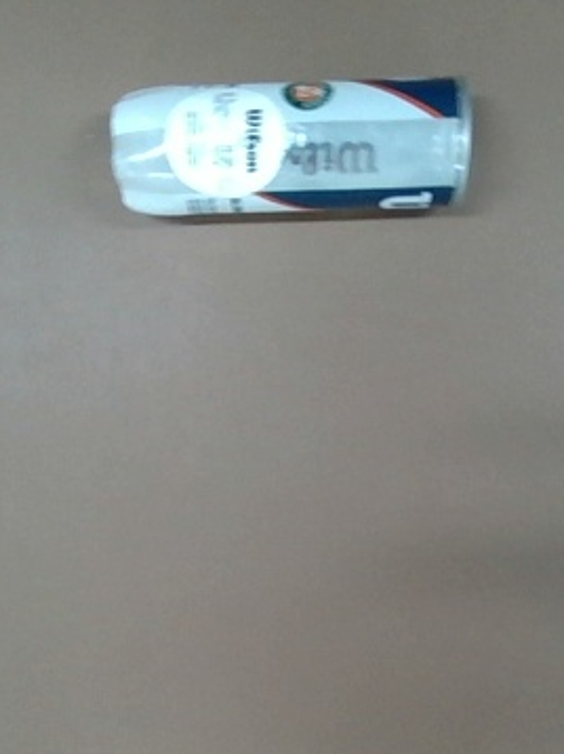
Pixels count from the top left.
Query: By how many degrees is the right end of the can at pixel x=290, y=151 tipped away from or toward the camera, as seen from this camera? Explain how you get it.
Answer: Ends: right x=470, y=150; left x=111, y=153
Axis, left to right (right, down, forward): [1.00, 0.00, -0.05]
Result: Toward by 2 degrees.
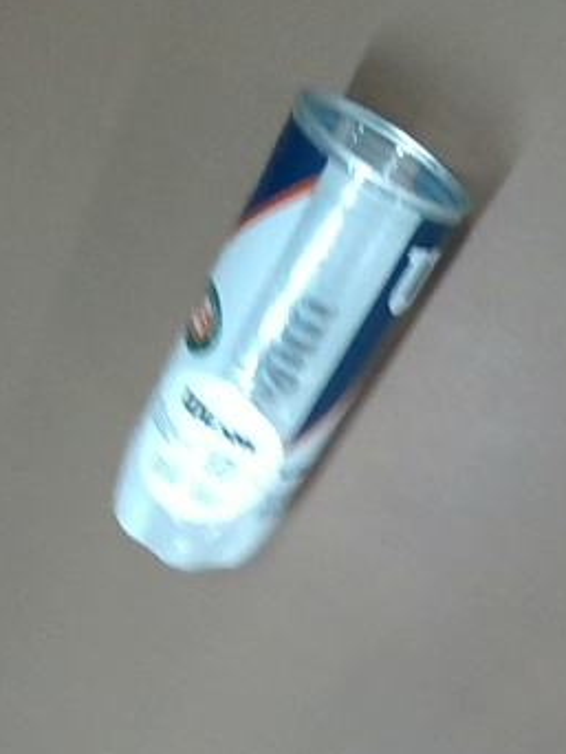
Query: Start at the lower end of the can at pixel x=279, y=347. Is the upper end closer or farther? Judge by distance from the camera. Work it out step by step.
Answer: Ends: upper x=394, y=125; lower x=168, y=564
Axis, lower to upper (right, down, forward): [0.41, -0.78, -0.48]
Result: Closer.
